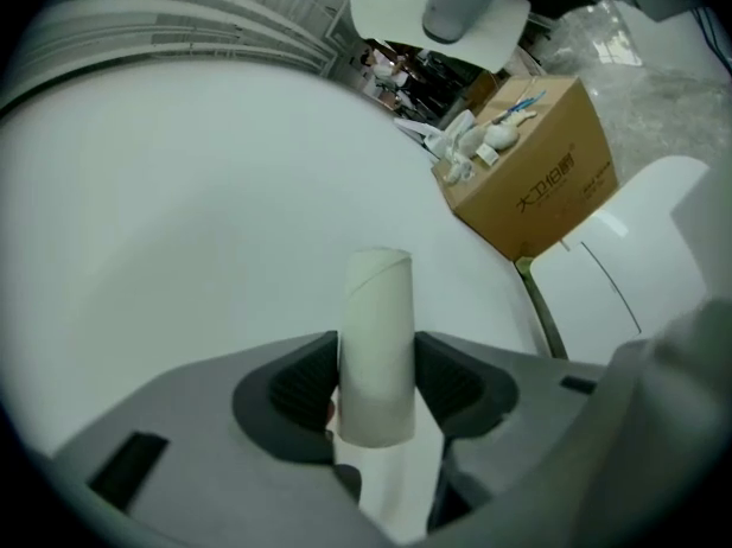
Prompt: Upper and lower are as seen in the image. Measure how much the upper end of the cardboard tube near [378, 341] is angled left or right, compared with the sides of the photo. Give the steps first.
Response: Ends: upper [383, 249]; lower [372, 447]
Result: 3° right

